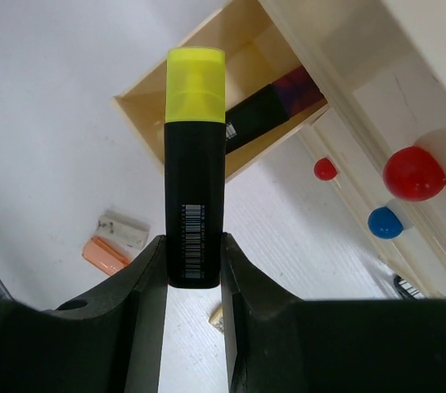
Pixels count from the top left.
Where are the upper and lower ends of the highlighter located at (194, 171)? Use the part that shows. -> (196, 47) and (192, 288)
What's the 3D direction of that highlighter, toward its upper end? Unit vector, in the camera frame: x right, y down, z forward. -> [0.02, -1.00, -0.04]
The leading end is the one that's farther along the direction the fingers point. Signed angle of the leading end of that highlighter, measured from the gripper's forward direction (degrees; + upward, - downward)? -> 43
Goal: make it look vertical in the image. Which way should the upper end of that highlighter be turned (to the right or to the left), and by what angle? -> Turn it 1° left.
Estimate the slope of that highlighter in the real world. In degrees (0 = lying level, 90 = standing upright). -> 3°.
